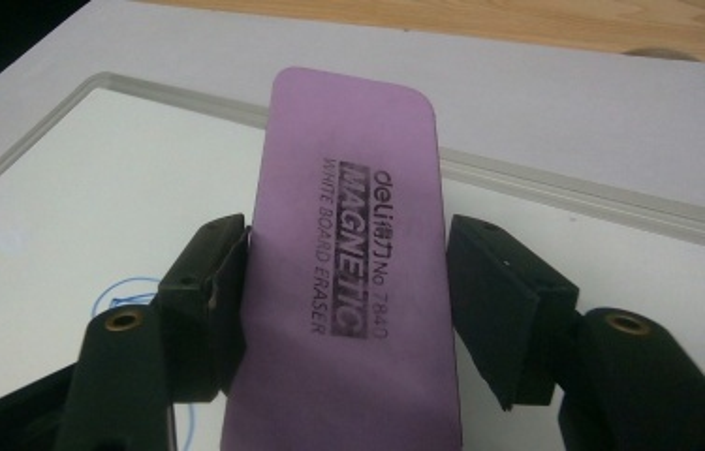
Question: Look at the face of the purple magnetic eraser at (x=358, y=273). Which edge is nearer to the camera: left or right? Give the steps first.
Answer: Normal (right, down, forward): x=0.15, y=-0.38, z=-0.91
Result: left

